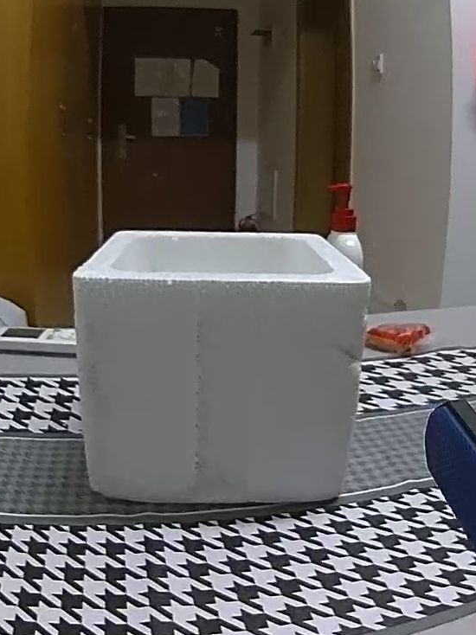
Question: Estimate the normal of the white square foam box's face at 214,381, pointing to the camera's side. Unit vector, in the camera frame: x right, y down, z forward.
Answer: [0.07, 0.31, -0.95]

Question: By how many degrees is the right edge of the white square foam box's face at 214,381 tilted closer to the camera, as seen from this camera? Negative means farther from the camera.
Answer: -1

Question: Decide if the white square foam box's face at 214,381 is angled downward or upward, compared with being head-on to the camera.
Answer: Downward

